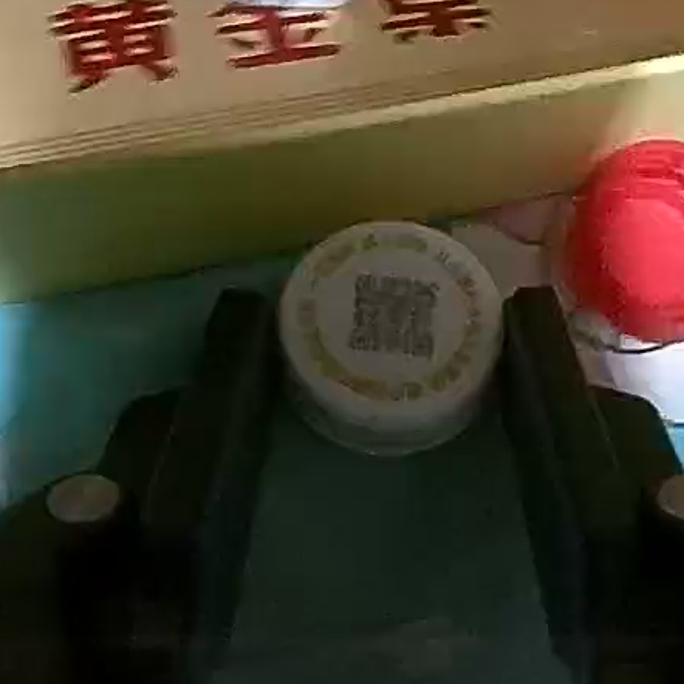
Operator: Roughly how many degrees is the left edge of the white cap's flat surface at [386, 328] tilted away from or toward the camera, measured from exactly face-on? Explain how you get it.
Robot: Normal (right, down, forward): (0.07, -0.33, -0.94)
Result: 7° toward the camera
